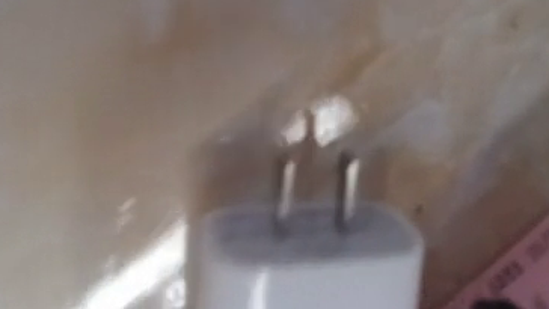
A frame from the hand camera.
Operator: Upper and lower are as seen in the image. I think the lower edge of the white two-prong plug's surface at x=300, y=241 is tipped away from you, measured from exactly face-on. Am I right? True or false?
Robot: False
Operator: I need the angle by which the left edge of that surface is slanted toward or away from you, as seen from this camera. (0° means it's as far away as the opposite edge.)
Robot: Toward me by 3 degrees
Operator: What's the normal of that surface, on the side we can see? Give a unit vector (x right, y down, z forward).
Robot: (0.01, -0.93, -0.38)
